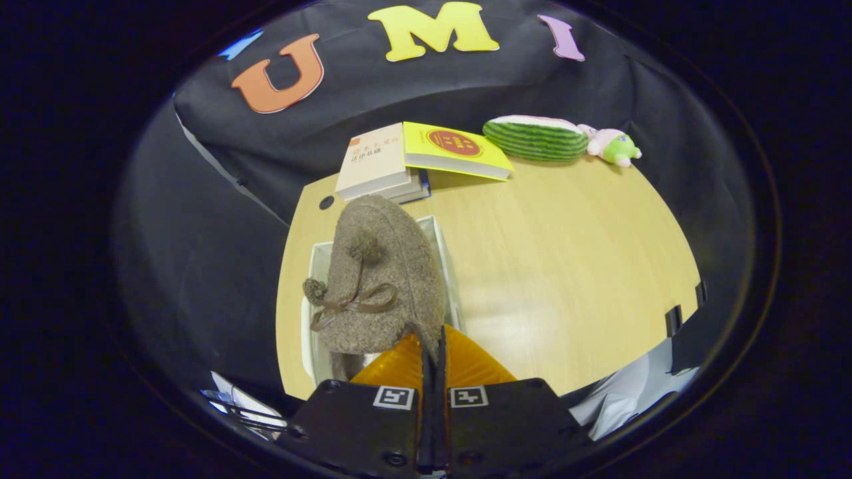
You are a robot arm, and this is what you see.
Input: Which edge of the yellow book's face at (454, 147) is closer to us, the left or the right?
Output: The left edge
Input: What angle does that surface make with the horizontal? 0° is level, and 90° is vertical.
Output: 28 deg
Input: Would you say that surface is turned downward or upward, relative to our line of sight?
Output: Upward
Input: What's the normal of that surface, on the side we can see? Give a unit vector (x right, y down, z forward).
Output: x=0.26, y=-0.52, z=-0.81
